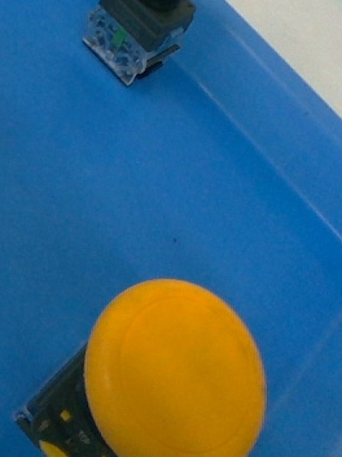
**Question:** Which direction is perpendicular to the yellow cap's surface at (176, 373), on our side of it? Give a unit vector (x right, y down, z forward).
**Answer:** x=0.39, y=-0.39, z=-0.83

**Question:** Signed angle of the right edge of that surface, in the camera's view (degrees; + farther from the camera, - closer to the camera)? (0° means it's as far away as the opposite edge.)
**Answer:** 24

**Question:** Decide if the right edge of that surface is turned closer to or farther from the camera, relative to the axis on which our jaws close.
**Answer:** farther from the camera

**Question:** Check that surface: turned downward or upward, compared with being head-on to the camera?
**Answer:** upward

